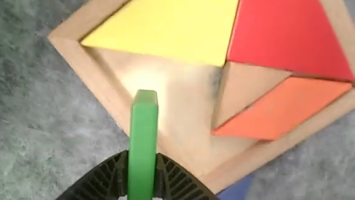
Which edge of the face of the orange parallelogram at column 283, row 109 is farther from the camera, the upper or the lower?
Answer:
the lower edge
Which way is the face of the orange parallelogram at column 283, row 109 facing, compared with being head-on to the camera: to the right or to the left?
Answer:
to the right
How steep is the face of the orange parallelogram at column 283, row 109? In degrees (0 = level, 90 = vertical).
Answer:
1 degree
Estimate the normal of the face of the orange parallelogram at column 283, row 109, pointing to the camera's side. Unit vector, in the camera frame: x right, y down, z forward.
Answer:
x=0.15, y=0.29, z=-0.95
